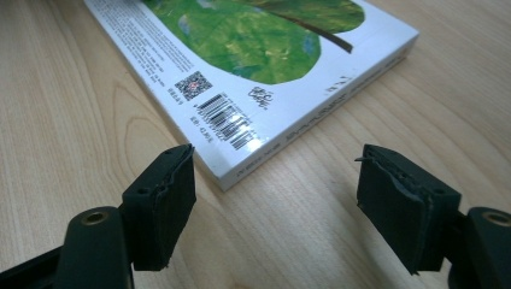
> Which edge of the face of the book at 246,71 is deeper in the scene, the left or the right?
Left
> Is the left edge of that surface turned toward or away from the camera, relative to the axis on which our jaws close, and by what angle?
6 degrees away
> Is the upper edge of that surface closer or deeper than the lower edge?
Deeper
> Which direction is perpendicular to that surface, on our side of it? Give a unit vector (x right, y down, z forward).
[-0.09, -0.46, -0.88]
